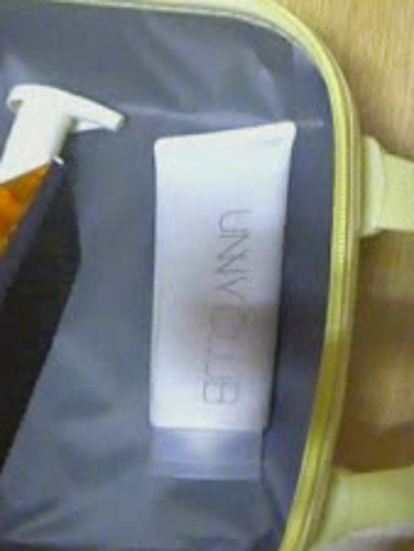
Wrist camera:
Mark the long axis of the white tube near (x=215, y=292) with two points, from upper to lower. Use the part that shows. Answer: (x=223, y=121) and (x=207, y=457)
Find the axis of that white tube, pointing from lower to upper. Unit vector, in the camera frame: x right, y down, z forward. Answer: [0.05, -1.00, 0.08]
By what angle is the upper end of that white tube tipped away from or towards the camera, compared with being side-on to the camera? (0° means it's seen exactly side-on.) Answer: Away by 3 degrees
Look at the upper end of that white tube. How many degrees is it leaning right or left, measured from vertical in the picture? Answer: Right by 3 degrees
